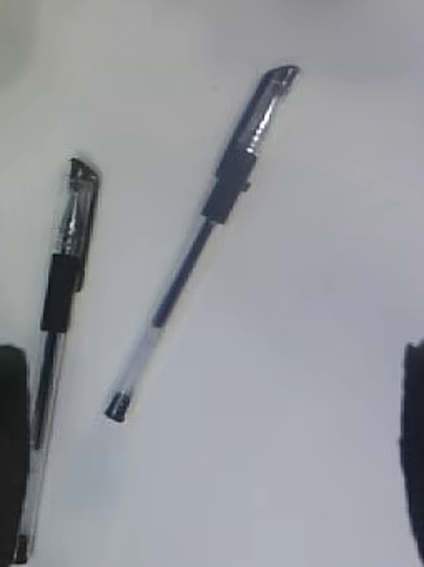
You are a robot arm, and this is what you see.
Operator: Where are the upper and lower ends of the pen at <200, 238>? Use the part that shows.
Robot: <287, 62> and <110, 419>
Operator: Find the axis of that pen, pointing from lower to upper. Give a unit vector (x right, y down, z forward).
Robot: (0.45, -0.89, -0.03)
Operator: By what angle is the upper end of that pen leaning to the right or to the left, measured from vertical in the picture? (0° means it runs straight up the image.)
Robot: To the right by 26 deg.
